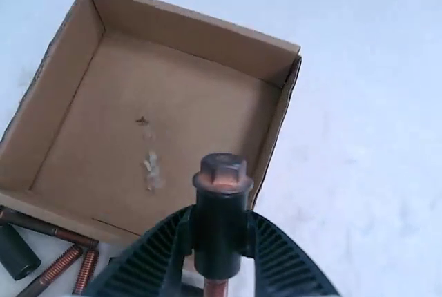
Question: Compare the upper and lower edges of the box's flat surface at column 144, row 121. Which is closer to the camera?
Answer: Lower.

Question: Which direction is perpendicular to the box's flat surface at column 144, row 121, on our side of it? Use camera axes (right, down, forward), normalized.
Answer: (0.01, -0.25, -0.97)

